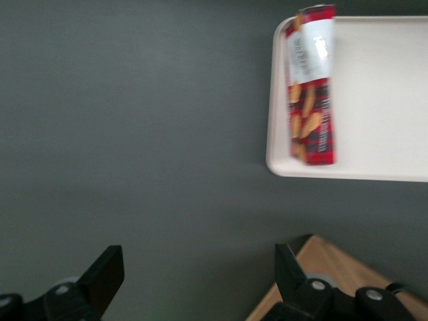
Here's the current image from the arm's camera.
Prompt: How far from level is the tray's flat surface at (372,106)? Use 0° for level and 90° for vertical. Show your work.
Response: Normal (right, down, forward): [-0.08, 0.17, -0.98]
Up: [-0.08, 0.19, -0.98]
Result: 1°

